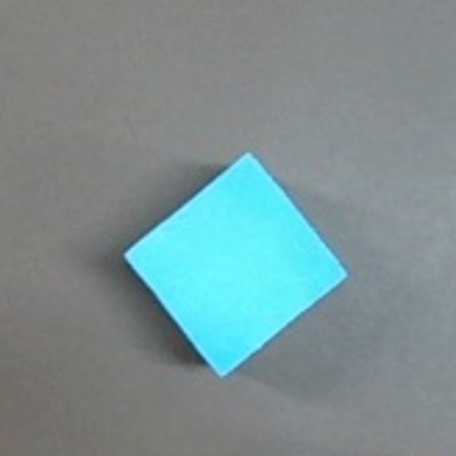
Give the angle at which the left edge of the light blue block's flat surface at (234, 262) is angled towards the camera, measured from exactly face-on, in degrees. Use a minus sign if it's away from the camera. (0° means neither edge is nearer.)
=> 2
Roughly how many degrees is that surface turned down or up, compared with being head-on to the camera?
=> 0°
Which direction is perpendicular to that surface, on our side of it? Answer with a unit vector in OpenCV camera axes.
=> [0.02, -0.03, -1.00]
